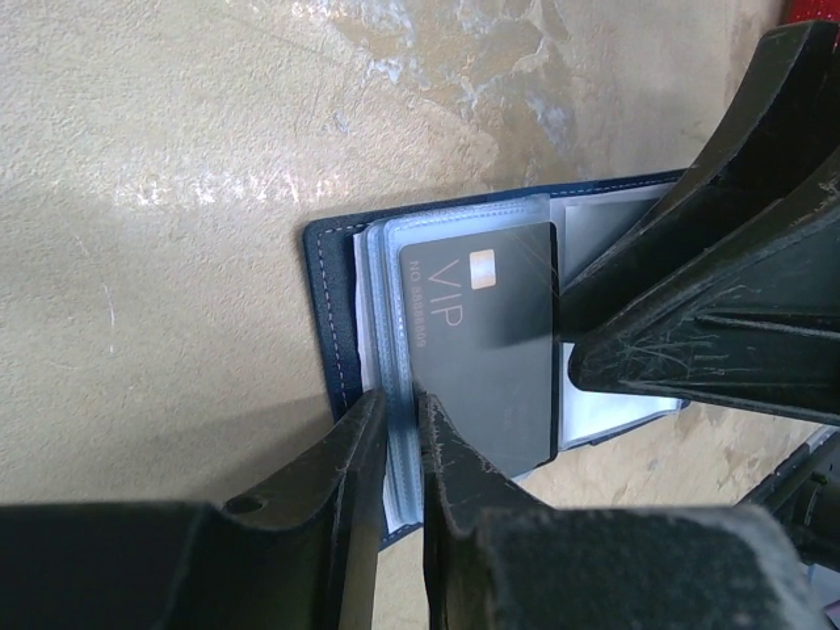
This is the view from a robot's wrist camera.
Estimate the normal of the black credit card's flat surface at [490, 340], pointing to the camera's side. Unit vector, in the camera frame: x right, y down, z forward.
(0.48, 0.19, -0.85)
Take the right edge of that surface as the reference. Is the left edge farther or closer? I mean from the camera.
Closer.
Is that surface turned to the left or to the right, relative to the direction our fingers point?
To the right.
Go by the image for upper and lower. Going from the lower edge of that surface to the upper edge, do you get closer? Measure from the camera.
Yes.
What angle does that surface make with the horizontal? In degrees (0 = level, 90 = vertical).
8 degrees.
